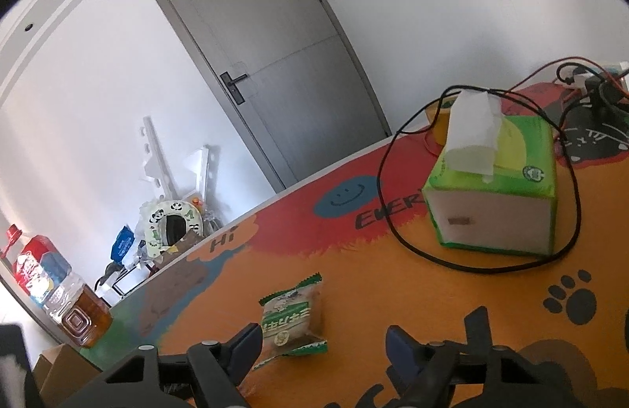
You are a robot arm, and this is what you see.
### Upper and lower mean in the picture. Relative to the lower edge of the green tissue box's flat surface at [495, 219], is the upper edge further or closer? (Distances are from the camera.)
closer

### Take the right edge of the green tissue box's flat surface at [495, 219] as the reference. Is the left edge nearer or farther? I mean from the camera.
farther

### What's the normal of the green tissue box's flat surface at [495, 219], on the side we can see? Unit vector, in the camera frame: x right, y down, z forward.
[-0.55, 0.63, -0.56]

